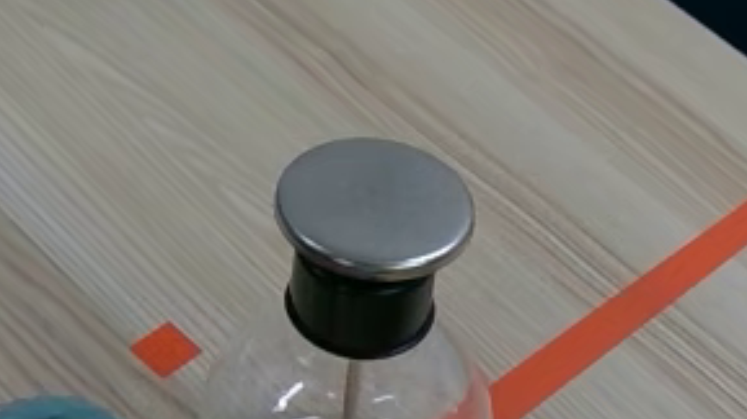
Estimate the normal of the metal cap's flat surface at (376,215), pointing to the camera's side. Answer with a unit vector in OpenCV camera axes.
x=0.11, y=-0.70, z=-0.70

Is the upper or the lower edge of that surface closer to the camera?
lower

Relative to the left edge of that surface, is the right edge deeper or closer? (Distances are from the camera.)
deeper

